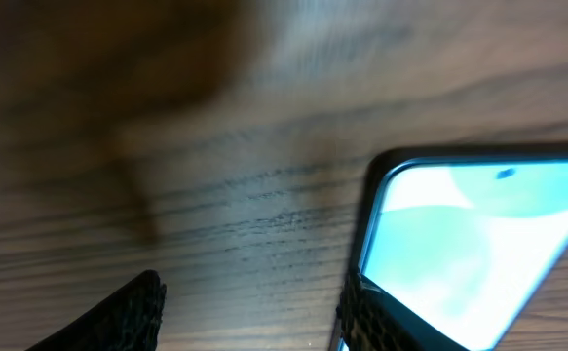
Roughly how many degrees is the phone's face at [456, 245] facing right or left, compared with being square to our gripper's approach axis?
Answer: 5° right.
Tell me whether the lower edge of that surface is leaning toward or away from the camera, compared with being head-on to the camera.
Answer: Away.
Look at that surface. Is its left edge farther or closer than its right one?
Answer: Closer.
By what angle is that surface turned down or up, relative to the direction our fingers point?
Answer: 6° down.
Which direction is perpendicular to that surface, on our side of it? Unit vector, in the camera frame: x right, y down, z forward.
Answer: [0.15, 0.52, -0.84]
